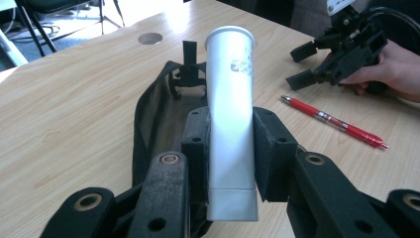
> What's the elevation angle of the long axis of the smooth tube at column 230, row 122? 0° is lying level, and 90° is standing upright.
21 degrees
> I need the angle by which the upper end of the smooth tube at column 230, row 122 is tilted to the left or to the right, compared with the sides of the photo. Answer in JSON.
{"direction": "left", "degrees": 2}
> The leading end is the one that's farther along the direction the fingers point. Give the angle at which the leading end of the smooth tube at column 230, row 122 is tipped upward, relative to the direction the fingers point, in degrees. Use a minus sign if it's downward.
53
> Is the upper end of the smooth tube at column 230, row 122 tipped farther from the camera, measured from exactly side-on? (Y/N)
Y
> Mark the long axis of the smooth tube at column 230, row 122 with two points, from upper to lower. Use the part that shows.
column 228, row 26 and column 233, row 220
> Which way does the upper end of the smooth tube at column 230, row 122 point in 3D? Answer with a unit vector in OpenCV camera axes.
x=0.01, y=-0.94, z=0.34
